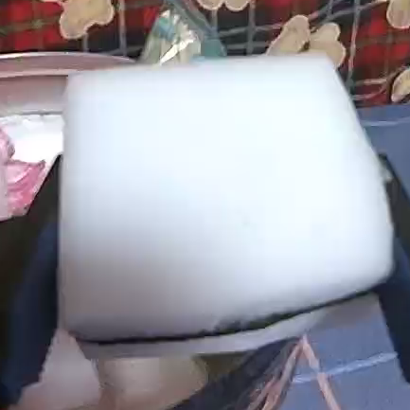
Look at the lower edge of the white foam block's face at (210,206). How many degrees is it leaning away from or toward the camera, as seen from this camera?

29 deg toward

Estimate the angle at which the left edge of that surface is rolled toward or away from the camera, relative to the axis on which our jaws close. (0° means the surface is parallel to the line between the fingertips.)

1 deg away

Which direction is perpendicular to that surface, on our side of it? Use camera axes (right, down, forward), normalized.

[-0.03, -0.48, -0.88]

